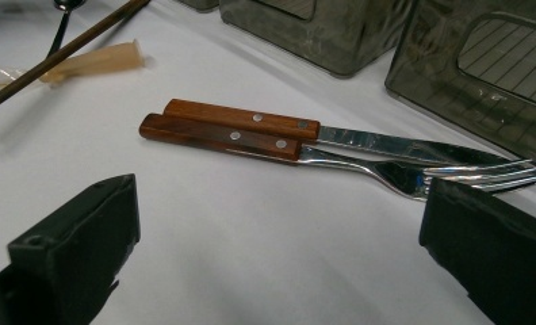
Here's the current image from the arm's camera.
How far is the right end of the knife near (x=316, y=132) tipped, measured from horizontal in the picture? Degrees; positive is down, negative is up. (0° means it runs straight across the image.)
10
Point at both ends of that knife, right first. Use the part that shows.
(x=506, y=165) and (x=164, y=106)
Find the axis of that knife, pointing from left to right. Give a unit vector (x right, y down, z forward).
(0.97, 0.19, -0.12)
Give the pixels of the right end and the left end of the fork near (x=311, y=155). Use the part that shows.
(x=531, y=199) and (x=140, y=122)
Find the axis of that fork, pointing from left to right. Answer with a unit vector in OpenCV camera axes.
(0.97, 0.20, -0.13)
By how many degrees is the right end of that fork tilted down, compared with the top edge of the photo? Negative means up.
11
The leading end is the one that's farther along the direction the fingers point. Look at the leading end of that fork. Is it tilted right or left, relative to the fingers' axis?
Left.
